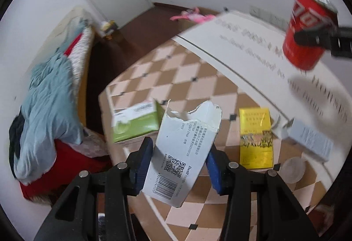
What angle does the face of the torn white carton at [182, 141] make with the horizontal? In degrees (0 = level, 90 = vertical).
28°

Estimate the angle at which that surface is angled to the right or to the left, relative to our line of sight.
to the left by 16°

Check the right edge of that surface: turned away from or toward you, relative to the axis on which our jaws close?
toward me

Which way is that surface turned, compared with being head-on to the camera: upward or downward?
downward

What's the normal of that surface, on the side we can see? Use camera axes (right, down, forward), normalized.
(-0.32, 0.13, -0.94)

